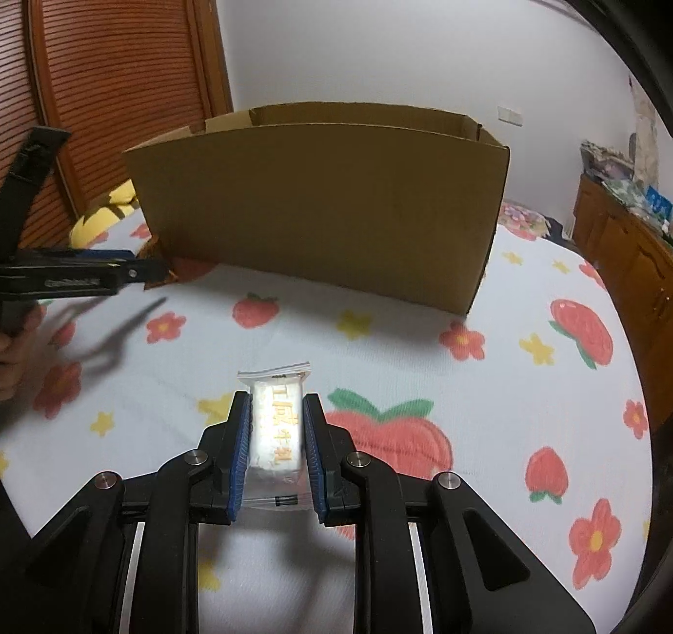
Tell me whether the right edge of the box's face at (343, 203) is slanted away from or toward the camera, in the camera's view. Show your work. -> Normal (right, down, forward): x=-0.33, y=0.69, z=-0.65
Result: Toward the camera.
